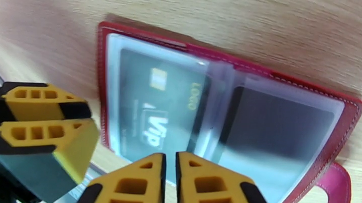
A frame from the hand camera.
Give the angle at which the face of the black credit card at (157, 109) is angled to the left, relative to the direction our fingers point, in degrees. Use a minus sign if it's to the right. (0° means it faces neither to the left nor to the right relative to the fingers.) 30
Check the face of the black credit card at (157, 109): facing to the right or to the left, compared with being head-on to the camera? left
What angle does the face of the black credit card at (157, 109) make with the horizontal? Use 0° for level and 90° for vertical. 3 deg
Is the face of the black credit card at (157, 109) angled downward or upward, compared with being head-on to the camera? down
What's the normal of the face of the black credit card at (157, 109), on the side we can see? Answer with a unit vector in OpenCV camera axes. (-0.44, 0.39, -0.81)
